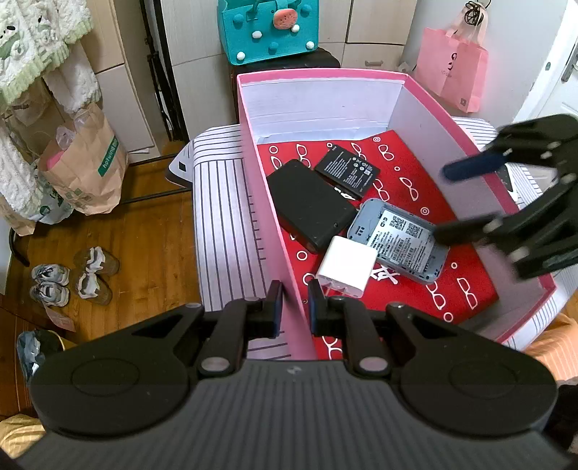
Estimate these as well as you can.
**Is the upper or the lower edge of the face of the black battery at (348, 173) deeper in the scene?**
Upper

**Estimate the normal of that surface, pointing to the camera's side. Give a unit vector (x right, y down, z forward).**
x=-0.02, y=-0.41, z=-0.91

